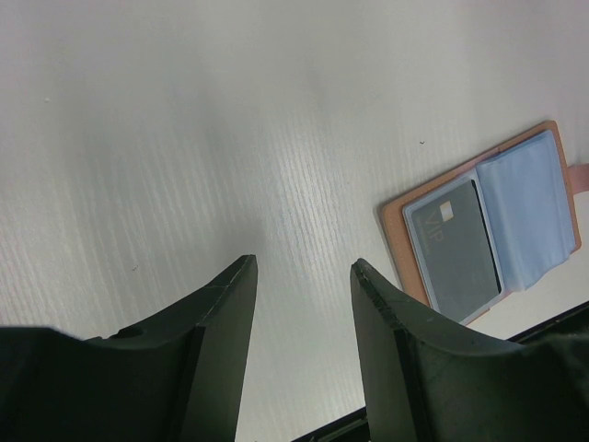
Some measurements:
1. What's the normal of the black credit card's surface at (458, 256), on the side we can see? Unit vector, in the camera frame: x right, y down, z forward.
[0.34, 0.11, -0.94]
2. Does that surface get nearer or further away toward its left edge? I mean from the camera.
nearer
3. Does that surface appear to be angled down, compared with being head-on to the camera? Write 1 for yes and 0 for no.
1
